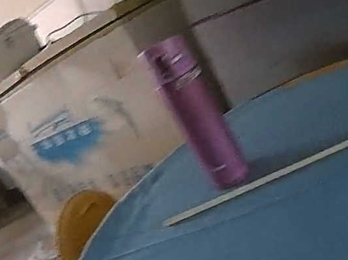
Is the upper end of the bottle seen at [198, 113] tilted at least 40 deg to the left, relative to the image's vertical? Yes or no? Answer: no
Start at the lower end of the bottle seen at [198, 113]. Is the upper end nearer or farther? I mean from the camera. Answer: nearer
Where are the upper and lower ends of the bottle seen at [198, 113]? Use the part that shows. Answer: [159, 40] and [237, 186]
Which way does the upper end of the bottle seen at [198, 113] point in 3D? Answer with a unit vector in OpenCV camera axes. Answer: x=-0.47, y=-0.81, z=-0.34
